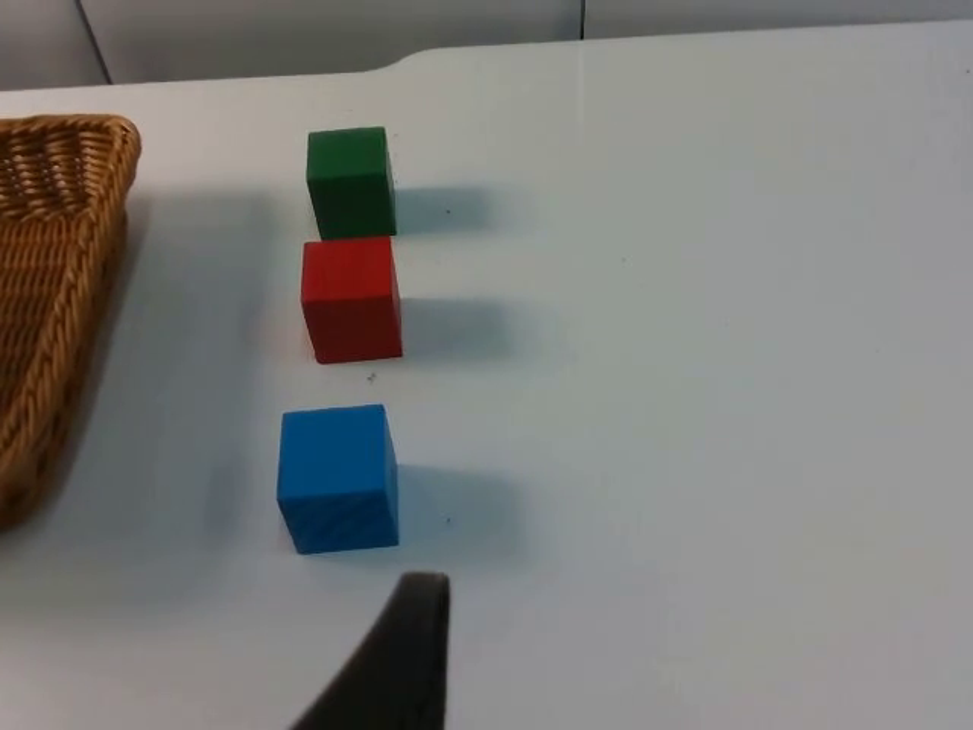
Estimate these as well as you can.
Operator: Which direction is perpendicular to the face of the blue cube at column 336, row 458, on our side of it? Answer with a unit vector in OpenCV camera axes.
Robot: x=-0.02, y=-0.69, z=-0.73
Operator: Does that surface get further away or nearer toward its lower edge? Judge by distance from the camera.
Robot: nearer
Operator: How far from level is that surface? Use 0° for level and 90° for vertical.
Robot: 1°
